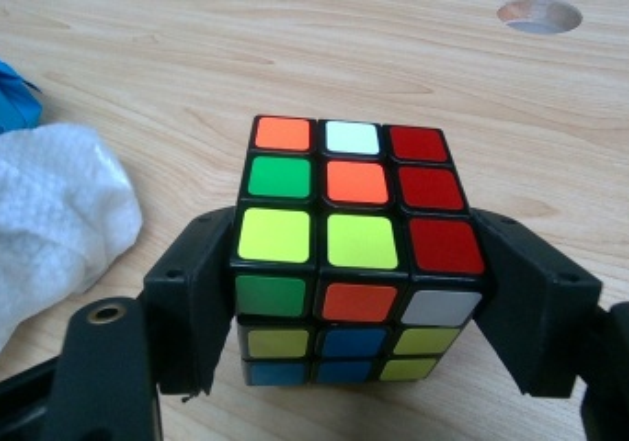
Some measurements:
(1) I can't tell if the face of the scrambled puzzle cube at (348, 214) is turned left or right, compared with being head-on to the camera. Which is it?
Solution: right
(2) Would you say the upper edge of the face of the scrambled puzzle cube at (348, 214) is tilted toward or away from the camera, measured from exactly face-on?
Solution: away
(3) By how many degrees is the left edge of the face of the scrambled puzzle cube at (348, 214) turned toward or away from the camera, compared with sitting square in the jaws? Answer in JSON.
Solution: {"direction": "toward", "degrees": 4}
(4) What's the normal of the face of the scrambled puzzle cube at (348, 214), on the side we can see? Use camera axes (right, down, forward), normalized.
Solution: x=0.08, y=-0.65, z=-0.75
